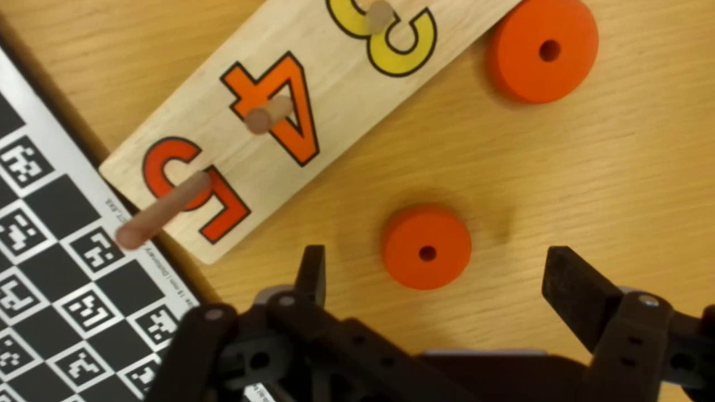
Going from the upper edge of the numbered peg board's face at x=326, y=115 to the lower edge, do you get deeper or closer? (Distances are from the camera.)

Deeper

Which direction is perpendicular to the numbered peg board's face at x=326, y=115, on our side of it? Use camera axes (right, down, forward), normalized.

[0.04, 0.34, -0.94]

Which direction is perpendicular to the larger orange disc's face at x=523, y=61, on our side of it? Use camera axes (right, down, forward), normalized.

[0.04, 0.35, -0.94]

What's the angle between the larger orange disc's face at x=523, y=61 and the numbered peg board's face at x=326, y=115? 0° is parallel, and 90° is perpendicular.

0°

